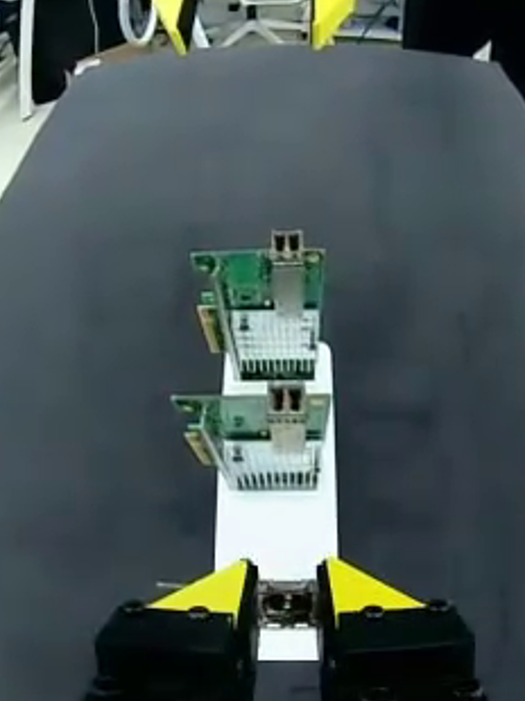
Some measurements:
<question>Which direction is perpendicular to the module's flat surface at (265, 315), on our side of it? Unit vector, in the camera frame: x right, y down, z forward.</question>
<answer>(-0.07, 0.84, -0.53)</answer>
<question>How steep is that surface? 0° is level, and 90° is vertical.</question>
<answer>87°</answer>
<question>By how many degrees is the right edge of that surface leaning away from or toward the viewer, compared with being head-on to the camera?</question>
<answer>7° toward</answer>
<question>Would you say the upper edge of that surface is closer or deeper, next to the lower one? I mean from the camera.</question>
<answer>closer</answer>
